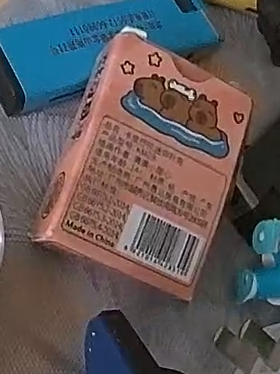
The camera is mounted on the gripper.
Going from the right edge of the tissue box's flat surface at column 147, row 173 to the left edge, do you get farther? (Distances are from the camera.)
Nope
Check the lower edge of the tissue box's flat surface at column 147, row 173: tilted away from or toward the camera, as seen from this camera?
Toward the camera
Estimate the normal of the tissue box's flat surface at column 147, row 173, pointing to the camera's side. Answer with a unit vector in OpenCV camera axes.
(0.37, -0.16, -0.91)
